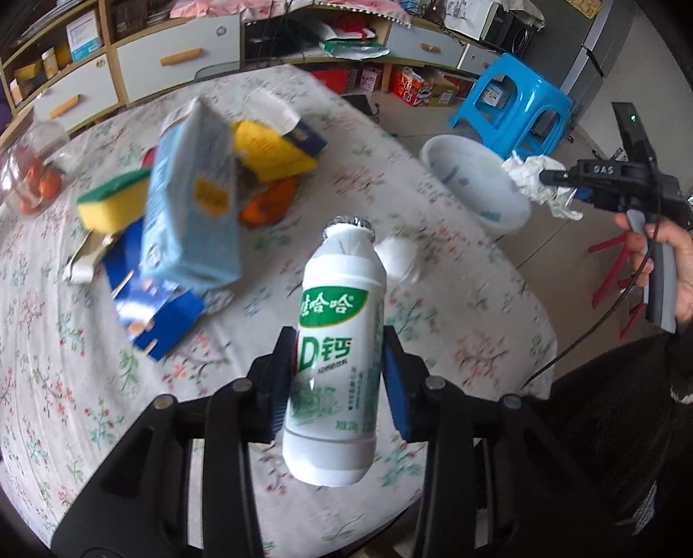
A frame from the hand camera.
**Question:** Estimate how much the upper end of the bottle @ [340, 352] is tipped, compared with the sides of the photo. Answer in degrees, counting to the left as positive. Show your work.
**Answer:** Ends: upper [353, 217]; lower [324, 485]
Result: -6

